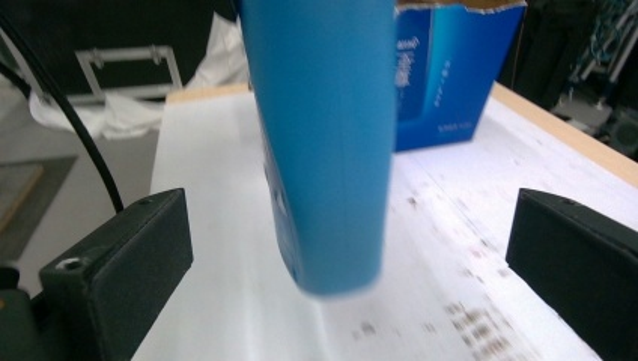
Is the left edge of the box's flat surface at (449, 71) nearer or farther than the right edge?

nearer

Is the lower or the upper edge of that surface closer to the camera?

upper

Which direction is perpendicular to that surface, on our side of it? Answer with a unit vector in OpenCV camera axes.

(0.29, 0.62, -0.73)

